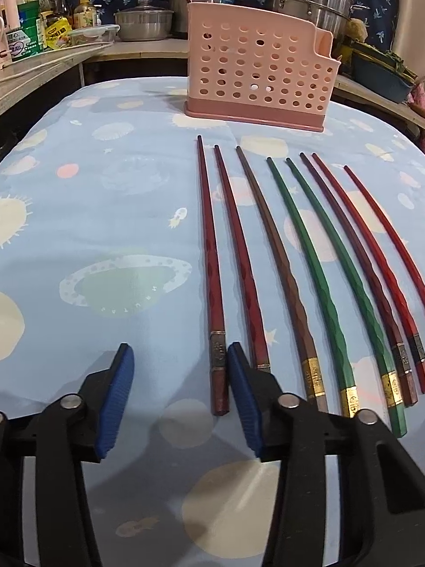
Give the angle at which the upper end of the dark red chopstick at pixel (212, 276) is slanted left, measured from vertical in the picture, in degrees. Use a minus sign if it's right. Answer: 4
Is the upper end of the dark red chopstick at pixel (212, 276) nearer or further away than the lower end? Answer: further away
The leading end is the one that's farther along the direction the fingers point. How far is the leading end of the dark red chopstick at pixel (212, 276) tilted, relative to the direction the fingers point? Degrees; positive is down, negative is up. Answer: -41
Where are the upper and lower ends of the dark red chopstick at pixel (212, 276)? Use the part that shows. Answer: (199, 136) and (220, 415)
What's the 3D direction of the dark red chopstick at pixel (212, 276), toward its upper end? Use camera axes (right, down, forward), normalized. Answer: x=-0.06, y=-0.84, z=0.54
